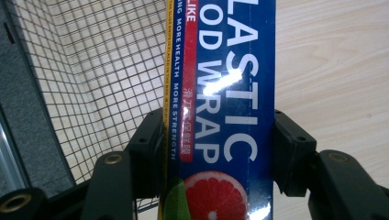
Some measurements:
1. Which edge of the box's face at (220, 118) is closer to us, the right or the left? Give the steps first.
Normal (right, down, forward): x=0.09, y=-0.07, z=-0.99
Result: Left
